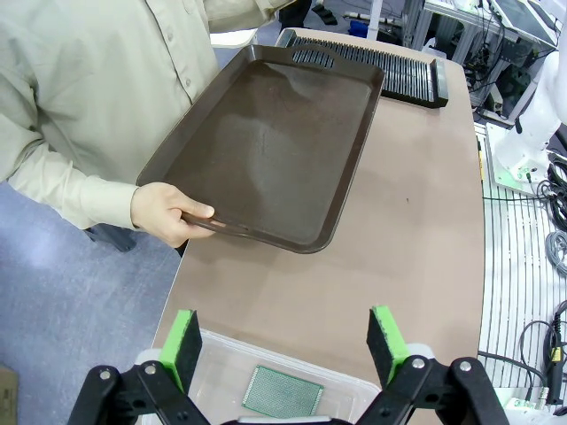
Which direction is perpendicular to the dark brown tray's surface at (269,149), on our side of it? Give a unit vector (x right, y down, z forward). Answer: x=-0.10, y=-0.47, z=-0.88
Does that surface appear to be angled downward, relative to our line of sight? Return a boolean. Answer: false
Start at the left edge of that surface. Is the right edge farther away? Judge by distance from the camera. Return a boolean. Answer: false
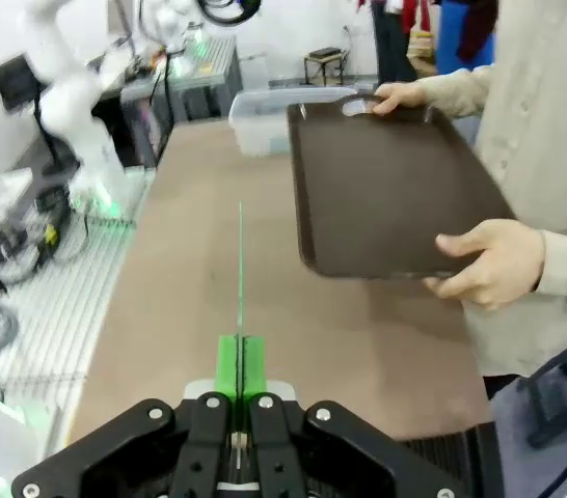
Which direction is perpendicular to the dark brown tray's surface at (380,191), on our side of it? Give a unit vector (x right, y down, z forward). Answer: x=-0.02, y=-0.69, z=-0.72
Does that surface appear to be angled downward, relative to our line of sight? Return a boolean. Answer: false
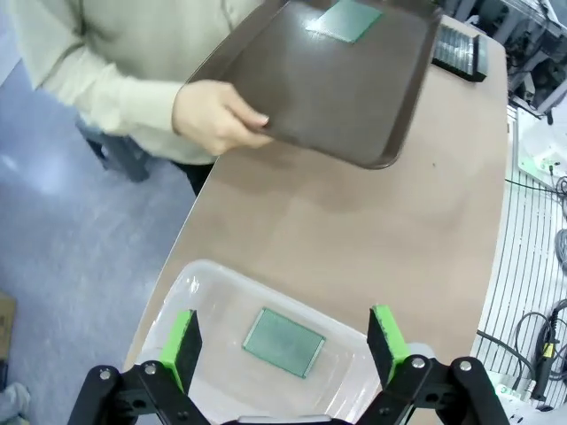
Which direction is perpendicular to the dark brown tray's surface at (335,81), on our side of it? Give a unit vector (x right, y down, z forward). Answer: x=-0.10, y=-0.37, z=-0.92
